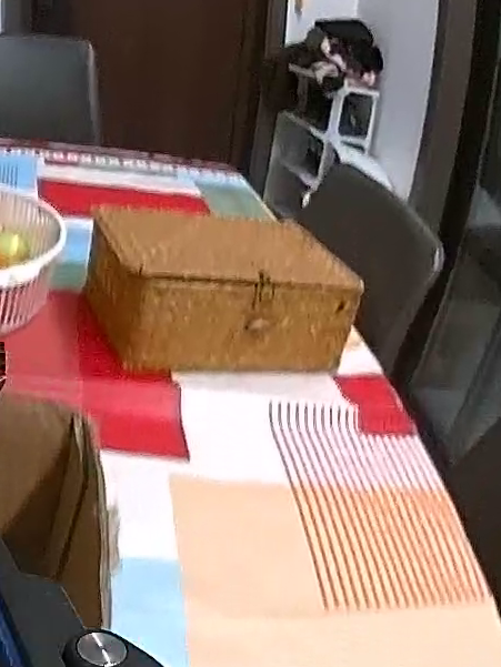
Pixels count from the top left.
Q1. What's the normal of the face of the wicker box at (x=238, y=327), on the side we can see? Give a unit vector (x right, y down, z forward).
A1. (0.43, 0.48, -0.76)

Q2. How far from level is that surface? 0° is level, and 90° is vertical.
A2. 87 degrees.

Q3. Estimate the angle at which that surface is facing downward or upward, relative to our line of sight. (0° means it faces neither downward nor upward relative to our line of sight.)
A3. 32 degrees downward.

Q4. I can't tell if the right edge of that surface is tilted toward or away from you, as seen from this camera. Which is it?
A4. Away from me.

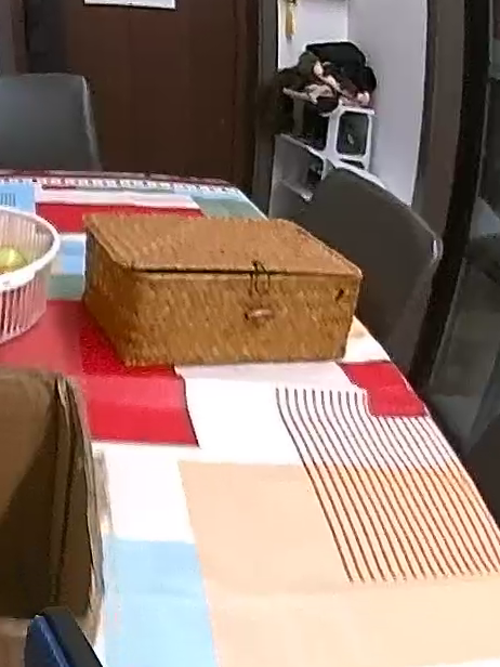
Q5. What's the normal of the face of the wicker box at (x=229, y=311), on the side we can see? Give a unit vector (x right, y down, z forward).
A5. (0.43, 0.43, -0.79)

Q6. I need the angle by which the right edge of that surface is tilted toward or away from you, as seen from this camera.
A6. 27 degrees away from me.

